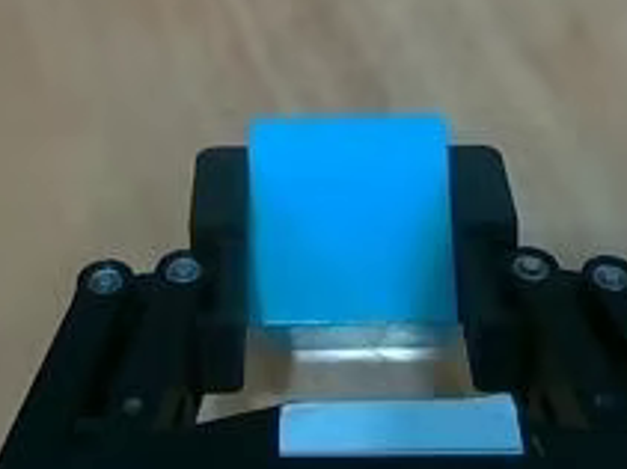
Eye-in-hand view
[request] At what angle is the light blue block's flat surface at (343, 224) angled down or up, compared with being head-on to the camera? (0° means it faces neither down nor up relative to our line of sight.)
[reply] 15° up
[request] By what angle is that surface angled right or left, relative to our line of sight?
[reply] 2° left
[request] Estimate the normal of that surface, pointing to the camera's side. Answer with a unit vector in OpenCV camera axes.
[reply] x=-0.05, y=-0.26, z=-0.96
